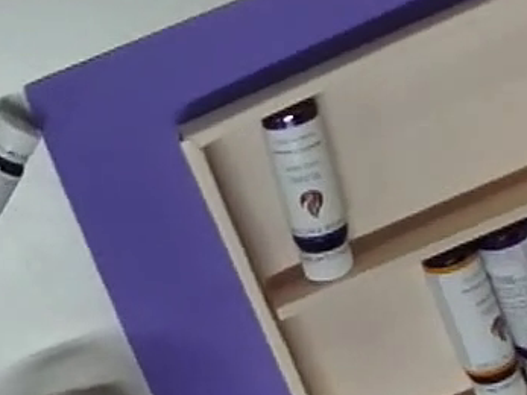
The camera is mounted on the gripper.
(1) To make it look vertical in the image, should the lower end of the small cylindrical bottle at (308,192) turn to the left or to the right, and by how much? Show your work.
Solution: Ends: lower (330,280); upper (285,104)
Result: turn it 14 degrees left
